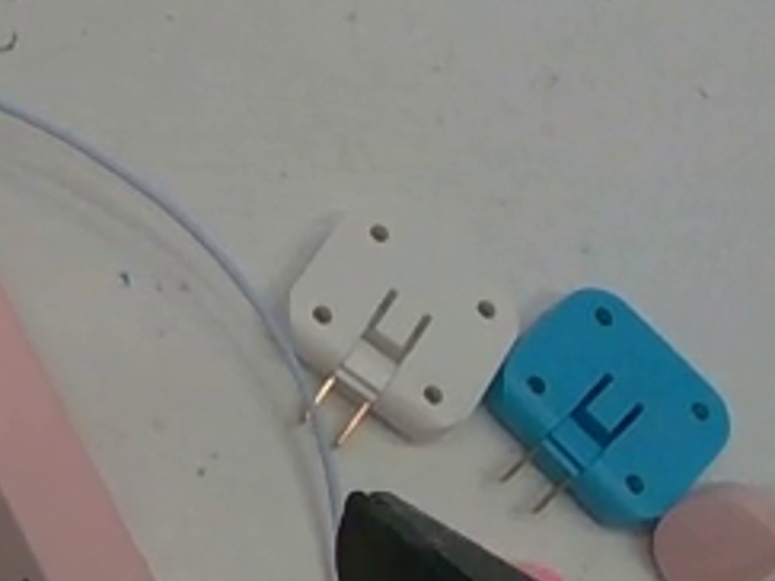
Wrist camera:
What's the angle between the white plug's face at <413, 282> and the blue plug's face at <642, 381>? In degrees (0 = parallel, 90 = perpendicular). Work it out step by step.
Normal (right, down, forward): [0.38, -0.40, -0.83]
Other normal: [0.36, -0.39, -0.85]
Result: 1°
